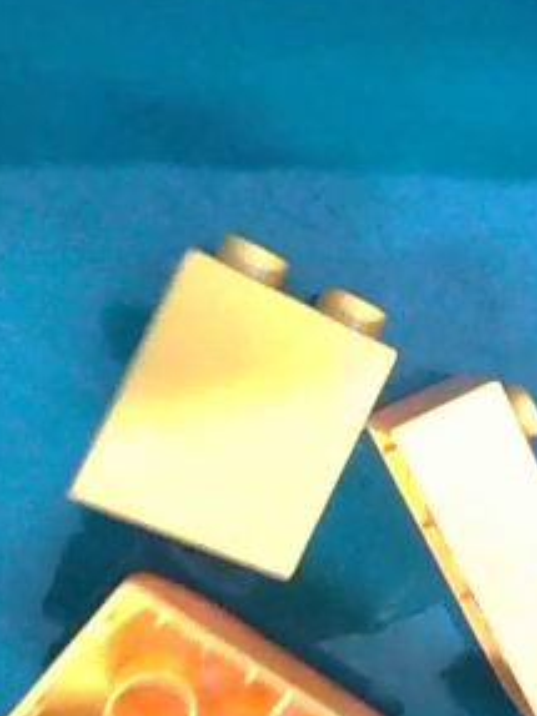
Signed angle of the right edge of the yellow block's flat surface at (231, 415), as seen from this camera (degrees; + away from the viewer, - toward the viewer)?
0
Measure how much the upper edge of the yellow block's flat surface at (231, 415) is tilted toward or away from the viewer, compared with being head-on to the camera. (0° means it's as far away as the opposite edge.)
4 degrees toward.
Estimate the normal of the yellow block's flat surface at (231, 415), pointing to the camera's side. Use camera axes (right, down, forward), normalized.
x=0.03, y=0.02, z=-1.00
